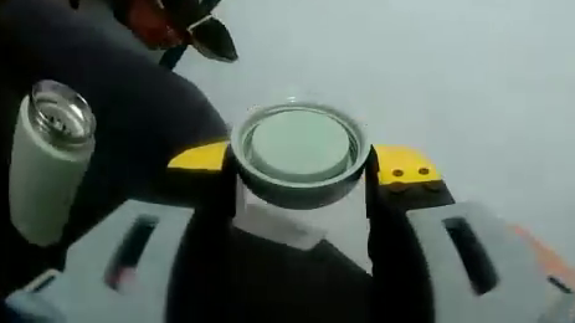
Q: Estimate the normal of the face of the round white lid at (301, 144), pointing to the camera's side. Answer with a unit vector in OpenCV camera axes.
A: [-0.02, -0.67, -0.74]
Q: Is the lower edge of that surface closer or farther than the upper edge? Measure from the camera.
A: Closer
